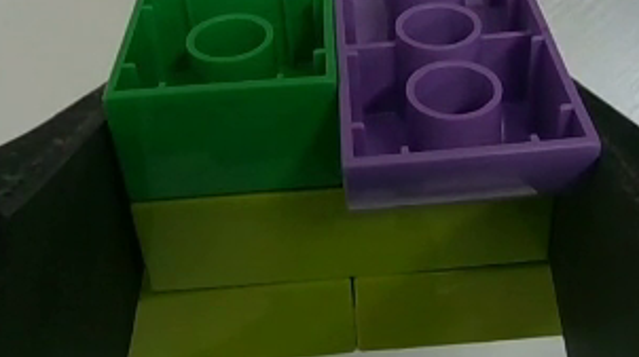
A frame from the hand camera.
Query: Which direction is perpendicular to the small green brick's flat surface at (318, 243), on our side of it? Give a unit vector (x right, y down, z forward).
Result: [-0.03, 0.67, -0.74]
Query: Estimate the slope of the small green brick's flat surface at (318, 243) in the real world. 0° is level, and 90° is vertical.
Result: 30°
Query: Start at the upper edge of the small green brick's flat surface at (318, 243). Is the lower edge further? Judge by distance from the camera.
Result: Yes
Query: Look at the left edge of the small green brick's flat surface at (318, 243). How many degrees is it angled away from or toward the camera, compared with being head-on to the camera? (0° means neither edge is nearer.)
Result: Away from the camera by 2°
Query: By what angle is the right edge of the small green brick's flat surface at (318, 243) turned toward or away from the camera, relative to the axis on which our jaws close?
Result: Away from the camera by 2°
